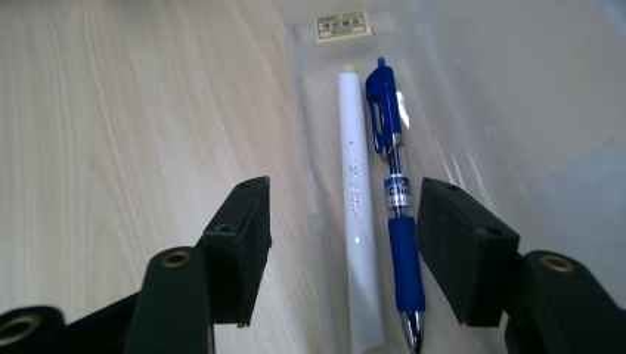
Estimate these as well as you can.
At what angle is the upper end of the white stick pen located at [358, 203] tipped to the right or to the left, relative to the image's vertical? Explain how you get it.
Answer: Ends: upper [348, 64]; lower [367, 353]
Result: To the left by 4 degrees.
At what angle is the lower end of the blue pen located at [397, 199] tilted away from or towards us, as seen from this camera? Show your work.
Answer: Ends: lower [419, 351]; upper [377, 58]
Axis, upper to lower (right, down, forward): x=0.03, y=0.91, z=-0.41
Result: Towards us by 23 degrees.
